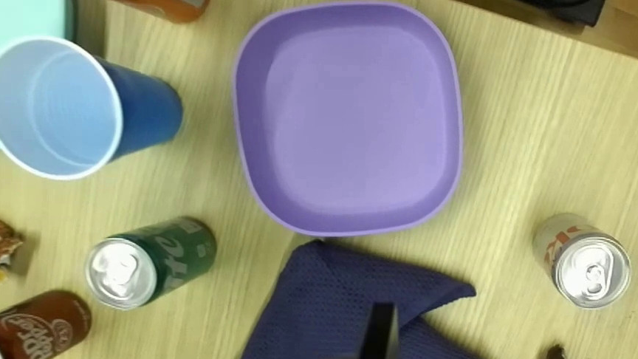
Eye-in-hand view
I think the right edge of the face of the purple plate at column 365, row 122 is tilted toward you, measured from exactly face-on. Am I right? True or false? True.
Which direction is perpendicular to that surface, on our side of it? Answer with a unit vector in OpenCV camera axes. (-0.23, 0.07, -0.97)
